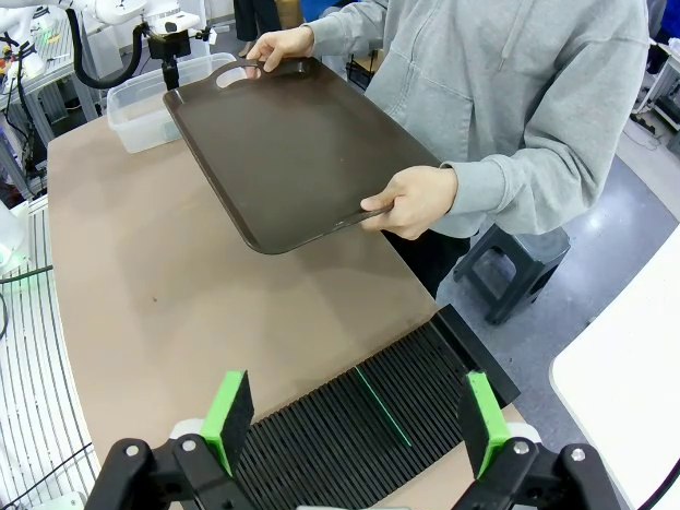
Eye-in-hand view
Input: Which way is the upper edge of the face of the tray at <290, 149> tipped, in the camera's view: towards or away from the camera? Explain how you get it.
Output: Normal (right, down, forward): (0.14, -0.57, -0.81)
Result: away
